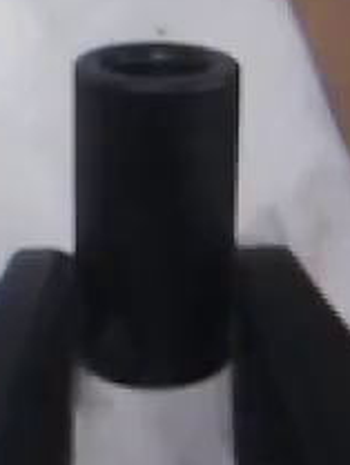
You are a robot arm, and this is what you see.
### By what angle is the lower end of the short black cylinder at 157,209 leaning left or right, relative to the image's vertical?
left by 2°

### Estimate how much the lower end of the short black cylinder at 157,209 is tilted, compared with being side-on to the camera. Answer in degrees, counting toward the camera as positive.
-27

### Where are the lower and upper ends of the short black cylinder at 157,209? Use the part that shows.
152,387 and 161,43

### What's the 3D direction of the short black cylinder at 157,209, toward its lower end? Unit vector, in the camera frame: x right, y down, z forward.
x=-0.03, y=0.88, z=0.47

